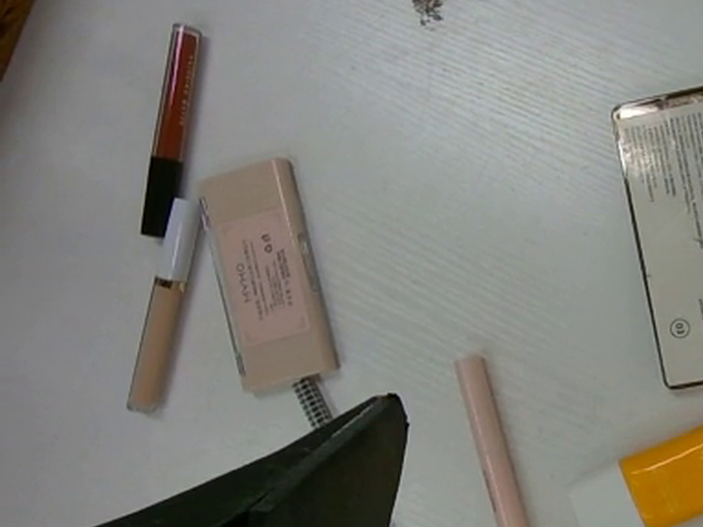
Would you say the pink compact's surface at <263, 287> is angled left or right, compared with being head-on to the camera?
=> left
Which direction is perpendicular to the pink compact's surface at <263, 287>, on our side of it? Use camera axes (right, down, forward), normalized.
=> [-0.41, -0.09, -0.91]
